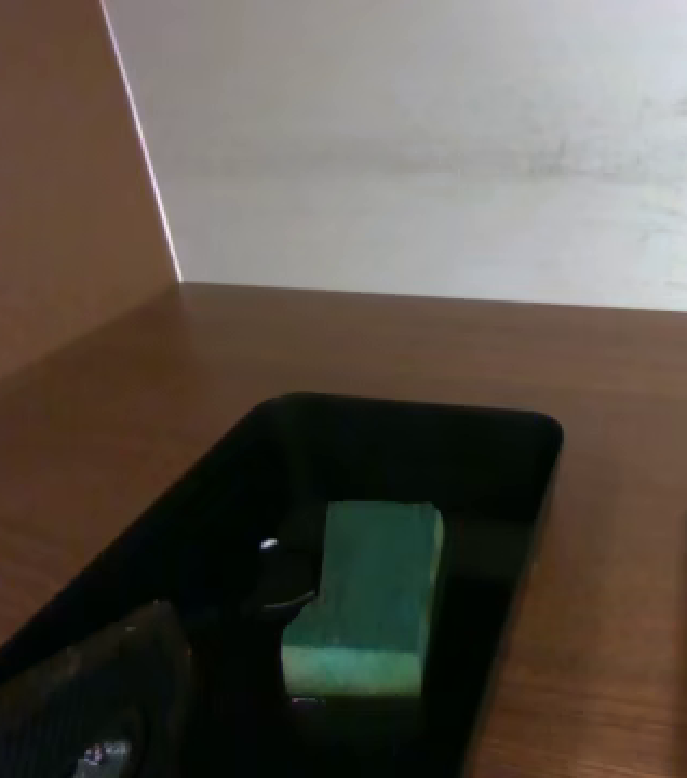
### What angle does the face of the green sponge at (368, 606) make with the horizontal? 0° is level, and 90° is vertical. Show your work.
Normal (right, down, forward): (-0.06, -0.88, -0.48)
Up: (-0.16, -0.87, -0.46)
Result: 6 degrees

